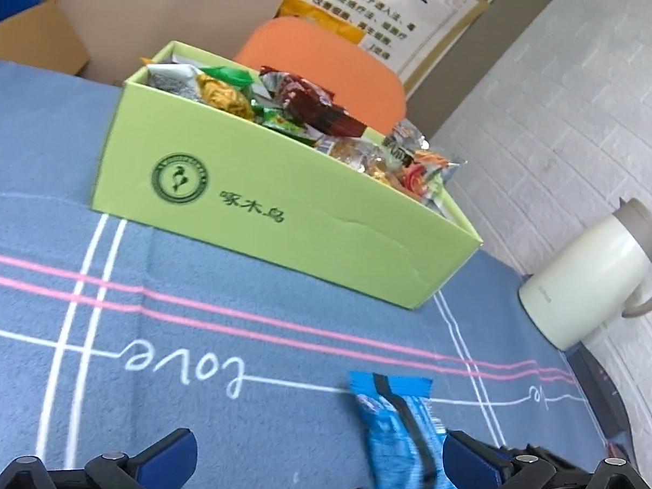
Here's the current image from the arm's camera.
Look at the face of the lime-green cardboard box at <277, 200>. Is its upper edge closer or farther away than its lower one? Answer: closer
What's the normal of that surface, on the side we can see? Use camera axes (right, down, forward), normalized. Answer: (0.17, 0.61, -0.77)
